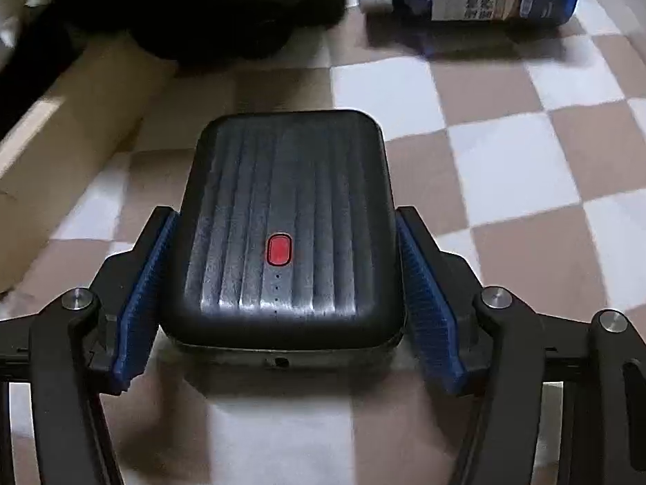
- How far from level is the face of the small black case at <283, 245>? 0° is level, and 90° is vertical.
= 10°
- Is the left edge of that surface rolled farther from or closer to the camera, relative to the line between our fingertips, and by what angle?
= farther by 4°
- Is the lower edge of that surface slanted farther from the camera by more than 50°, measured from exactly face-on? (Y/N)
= N
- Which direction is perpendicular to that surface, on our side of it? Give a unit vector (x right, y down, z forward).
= [0.00, -0.48, -0.88]
